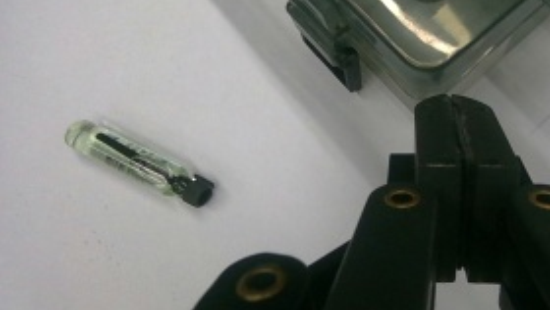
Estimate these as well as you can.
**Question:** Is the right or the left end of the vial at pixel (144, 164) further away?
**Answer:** Left.

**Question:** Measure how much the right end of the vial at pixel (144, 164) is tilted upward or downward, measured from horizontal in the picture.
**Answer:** Down by 26 degrees.

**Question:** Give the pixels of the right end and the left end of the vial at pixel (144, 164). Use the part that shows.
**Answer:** (210, 196) and (69, 127)

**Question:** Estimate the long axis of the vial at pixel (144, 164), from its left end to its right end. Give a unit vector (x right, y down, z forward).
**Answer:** [0.83, 0.40, -0.39]

